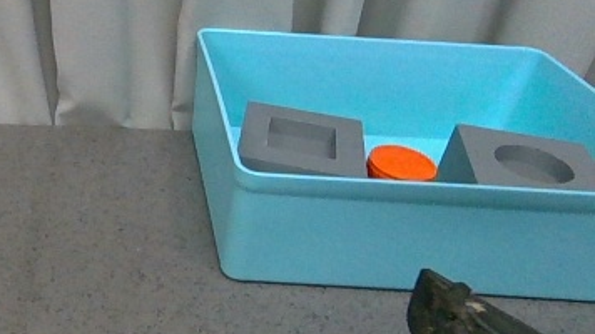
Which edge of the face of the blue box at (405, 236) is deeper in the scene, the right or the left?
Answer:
Right.
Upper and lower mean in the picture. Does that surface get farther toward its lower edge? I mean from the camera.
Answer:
Yes.
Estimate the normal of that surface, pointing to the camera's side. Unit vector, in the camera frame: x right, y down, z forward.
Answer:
[0.20, 0.64, -0.74]
